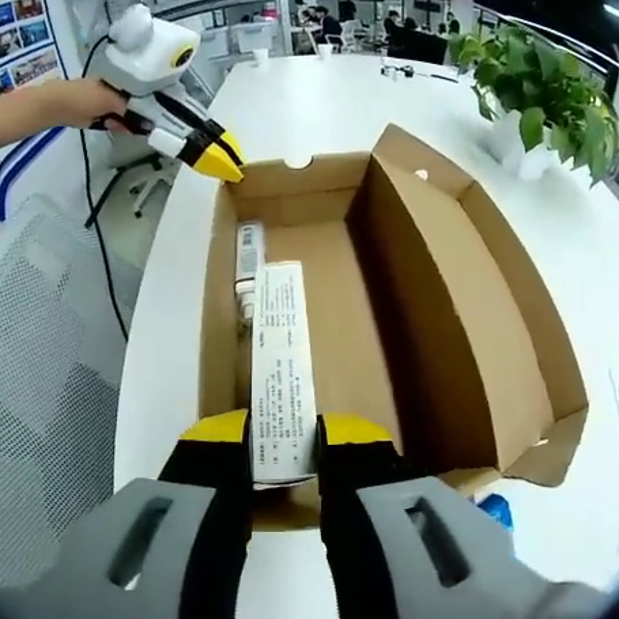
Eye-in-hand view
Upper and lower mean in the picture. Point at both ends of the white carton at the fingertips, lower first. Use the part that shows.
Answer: (286, 484) and (278, 262)
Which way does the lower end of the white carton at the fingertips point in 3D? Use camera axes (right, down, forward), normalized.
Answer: [0.09, 0.85, -0.52]
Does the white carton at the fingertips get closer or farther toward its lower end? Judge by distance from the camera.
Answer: Closer.
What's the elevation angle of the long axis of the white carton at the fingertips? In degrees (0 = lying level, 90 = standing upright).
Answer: 0°.
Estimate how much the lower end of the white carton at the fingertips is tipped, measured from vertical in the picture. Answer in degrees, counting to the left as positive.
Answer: -2
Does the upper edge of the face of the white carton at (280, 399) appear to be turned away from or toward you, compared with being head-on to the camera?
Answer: Away from me.
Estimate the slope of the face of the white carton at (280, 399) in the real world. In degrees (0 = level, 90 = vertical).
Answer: 8°.
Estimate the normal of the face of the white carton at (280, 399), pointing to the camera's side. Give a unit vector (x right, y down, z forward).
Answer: [0.11, -0.51, -0.85]
